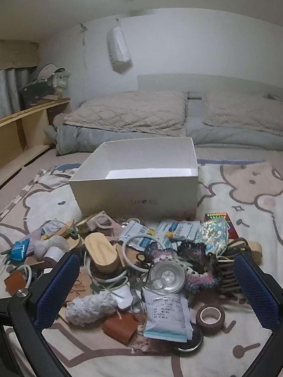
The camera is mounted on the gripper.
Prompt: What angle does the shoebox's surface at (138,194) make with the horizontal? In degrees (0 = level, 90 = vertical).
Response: 86 deg

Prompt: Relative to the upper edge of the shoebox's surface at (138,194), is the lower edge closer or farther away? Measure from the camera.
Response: Farther away

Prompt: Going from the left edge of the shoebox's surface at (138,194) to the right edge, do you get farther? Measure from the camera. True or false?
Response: False

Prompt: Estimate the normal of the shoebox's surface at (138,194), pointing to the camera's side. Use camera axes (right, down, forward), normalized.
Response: x=-0.16, y=0.56, z=-0.81

